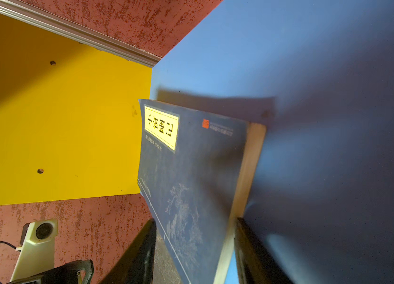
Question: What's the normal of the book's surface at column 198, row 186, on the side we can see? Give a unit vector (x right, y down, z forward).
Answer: x=-0.82, y=-0.05, z=-0.57

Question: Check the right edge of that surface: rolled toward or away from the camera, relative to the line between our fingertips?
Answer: Toward

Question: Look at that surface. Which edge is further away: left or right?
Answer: Left

